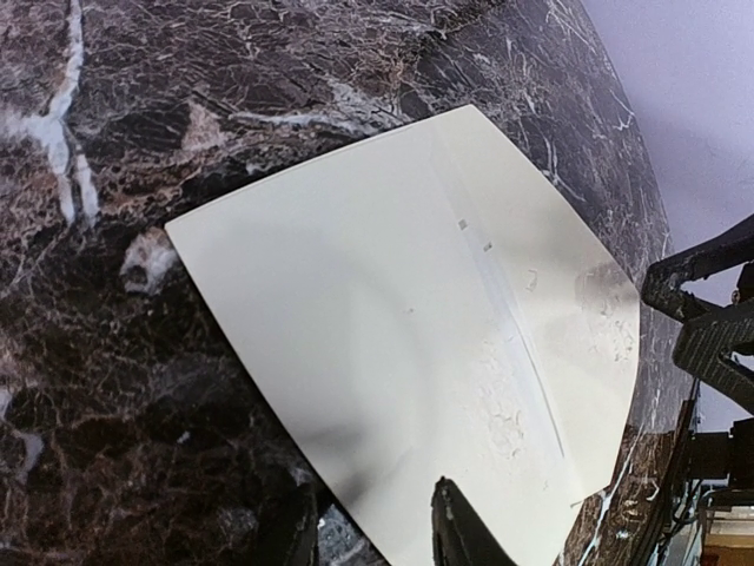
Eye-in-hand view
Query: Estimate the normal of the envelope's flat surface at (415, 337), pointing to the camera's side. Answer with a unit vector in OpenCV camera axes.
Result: (0.60, -0.15, -0.79)
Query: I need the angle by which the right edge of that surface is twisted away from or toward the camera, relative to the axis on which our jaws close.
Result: Away by 36°.
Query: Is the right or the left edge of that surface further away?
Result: Right.
